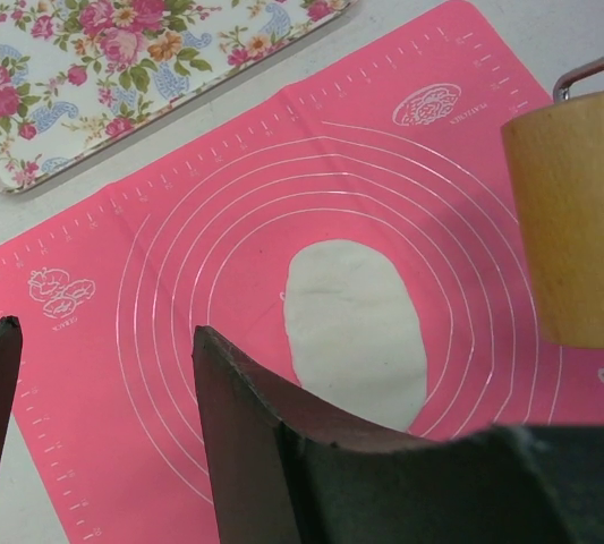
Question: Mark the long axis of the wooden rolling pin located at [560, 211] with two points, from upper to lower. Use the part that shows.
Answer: [547, 73] and [573, 347]

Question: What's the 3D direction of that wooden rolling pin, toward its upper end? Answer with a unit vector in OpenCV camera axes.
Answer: [-0.14, -0.98, -0.14]

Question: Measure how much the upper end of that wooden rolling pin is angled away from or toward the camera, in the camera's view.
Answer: 6 deg toward

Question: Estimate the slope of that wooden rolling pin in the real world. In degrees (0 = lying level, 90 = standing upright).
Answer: 16 deg

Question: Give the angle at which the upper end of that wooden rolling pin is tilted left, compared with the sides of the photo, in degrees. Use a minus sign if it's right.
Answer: 6

